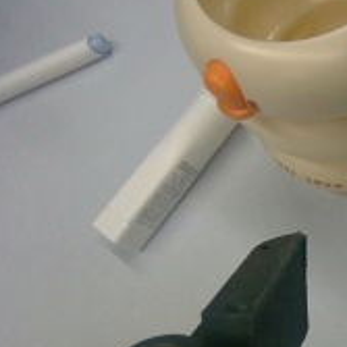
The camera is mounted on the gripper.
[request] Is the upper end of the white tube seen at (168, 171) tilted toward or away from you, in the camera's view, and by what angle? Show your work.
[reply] Ends: upper (221, 104); lower (113, 242)
Axis, lower to upper (right, down, forward): x=0.59, y=-0.81, z=-0.05
Result: Toward me by 3 degrees.
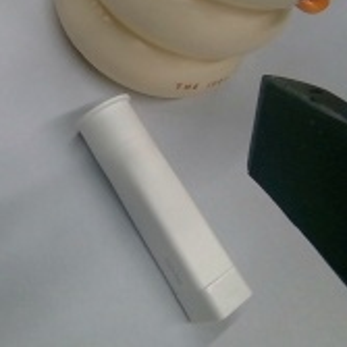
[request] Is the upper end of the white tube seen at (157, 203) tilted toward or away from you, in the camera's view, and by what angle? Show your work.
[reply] Ends: upper (100, 104); lower (223, 317)
Axis, lower to upper (right, down, forward): x=-0.50, y=-0.87, z=-0.01
Result: Toward me by 3 degrees.
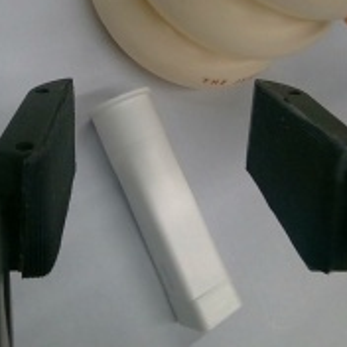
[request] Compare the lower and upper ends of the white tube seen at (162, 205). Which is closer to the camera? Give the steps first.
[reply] Ends: upper (116, 97); lower (215, 327)
Axis, lower to upper (right, down, forward): x=-0.39, y=-0.91, z=-0.10
Result: The upper end.
